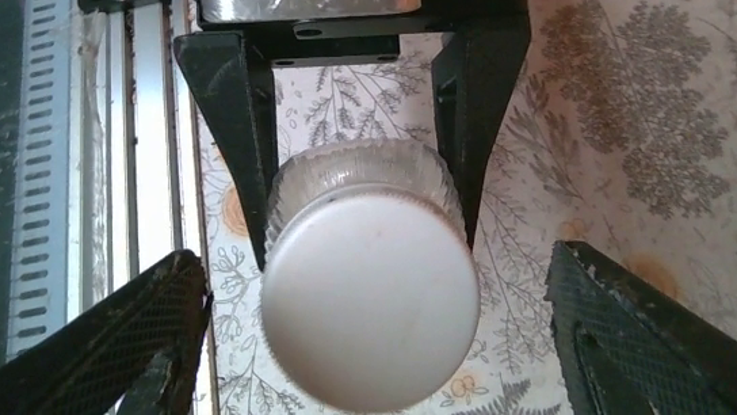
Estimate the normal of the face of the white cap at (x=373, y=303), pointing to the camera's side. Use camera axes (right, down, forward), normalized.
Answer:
x=-0.02, y=0.28, z=-0.96
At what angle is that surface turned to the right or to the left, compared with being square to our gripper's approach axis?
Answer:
0°
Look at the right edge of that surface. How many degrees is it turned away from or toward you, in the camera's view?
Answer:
toward by 1°
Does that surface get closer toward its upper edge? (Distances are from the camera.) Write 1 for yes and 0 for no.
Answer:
1
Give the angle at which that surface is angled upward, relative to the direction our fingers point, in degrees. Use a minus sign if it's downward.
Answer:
23
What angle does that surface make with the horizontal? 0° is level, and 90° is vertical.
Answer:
24°
